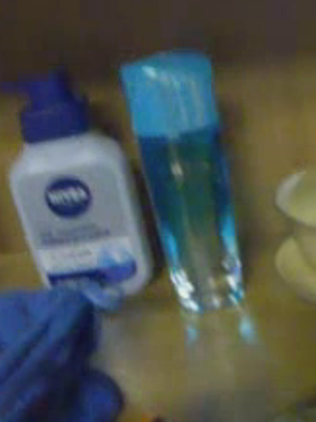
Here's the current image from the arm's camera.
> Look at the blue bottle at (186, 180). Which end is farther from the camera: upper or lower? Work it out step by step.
Ends: upper (164, 52); lower (214, 308)
Axis, lower to upper (right, down, forward): x=-0.18, y=-0.88, z=-0.44
Result: lower
